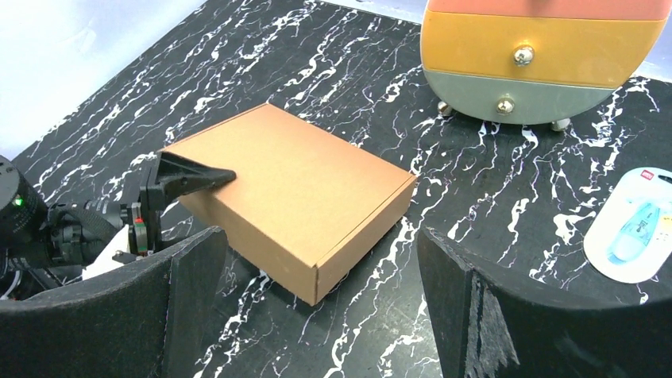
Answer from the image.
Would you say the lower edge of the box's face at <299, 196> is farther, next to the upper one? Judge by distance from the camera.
No.

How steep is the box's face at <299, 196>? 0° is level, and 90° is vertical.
20°.

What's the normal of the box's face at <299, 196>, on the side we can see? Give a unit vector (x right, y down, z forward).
[0.05, -0.73, -0.68]

